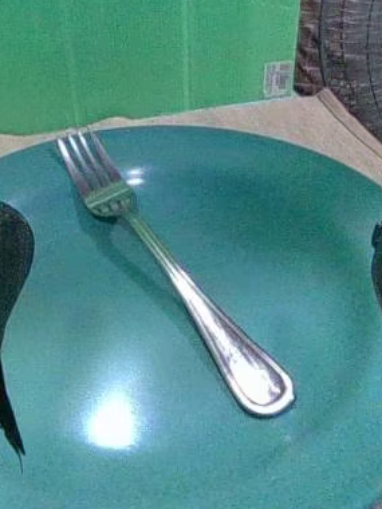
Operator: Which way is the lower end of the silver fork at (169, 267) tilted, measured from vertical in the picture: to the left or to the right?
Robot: To the right
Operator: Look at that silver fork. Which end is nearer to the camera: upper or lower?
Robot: The lower end
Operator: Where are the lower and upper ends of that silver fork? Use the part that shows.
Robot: (281, 412) and (65, 133)
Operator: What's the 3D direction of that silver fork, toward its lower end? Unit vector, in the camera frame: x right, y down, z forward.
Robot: [0.50, 0.60, -0.62]
